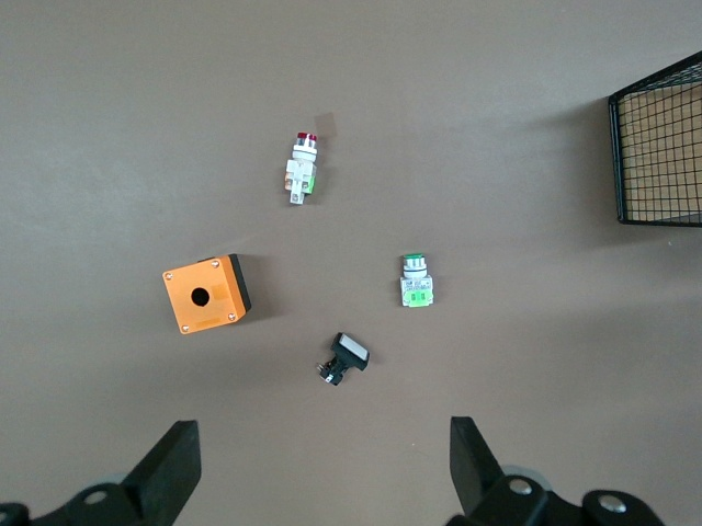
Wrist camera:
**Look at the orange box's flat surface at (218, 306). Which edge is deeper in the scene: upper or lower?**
Lower

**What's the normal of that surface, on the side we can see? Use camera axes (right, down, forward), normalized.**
(-0.02, 0.12, -0.99)

